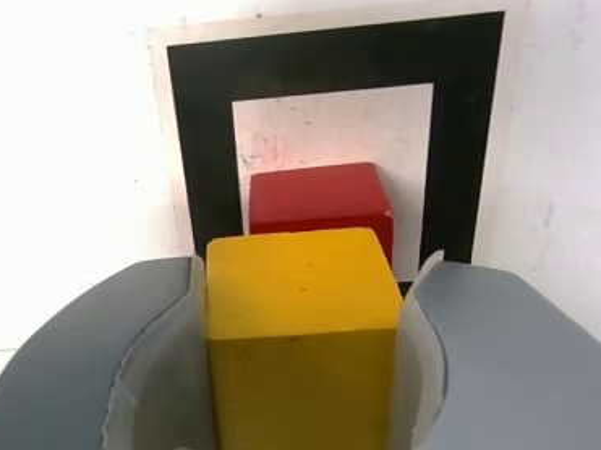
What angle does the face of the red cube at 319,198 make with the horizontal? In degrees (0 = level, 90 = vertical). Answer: 90°
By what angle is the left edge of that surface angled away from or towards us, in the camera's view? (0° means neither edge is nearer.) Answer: 6° away
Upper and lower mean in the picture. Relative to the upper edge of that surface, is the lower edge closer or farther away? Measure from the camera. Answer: Closer
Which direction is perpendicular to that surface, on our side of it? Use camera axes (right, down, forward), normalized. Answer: (-0.06, -0.89, -0.45)
